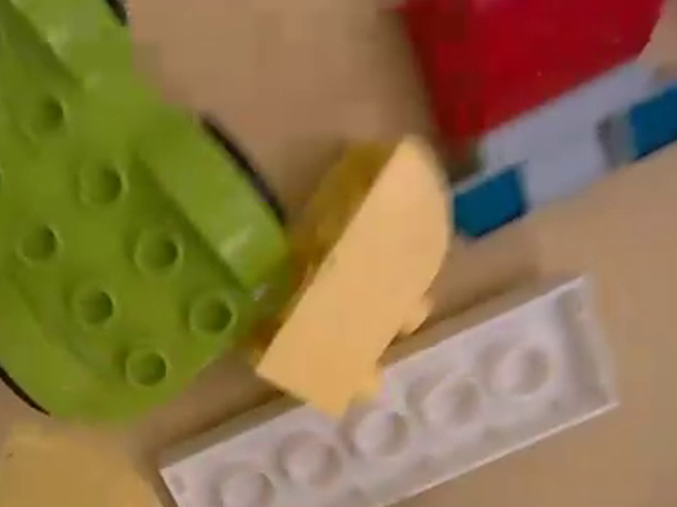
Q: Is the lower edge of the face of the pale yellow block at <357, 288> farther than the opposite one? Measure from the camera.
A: yes
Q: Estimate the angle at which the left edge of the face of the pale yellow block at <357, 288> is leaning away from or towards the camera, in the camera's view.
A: 18 deg towards the camera
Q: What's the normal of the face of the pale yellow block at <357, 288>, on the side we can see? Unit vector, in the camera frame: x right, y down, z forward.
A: (0.29, 0.12, -0.95)
